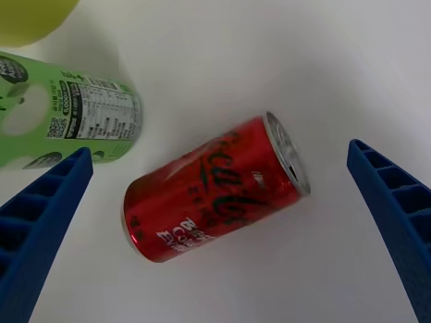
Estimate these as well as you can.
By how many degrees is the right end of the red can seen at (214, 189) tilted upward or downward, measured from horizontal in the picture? upward by 28°
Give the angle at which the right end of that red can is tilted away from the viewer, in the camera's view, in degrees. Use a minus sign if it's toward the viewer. -23
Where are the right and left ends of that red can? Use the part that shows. (294, 145) and (127, 236)
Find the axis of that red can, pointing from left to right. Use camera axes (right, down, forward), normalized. (0.83, -0.45, -0.33)
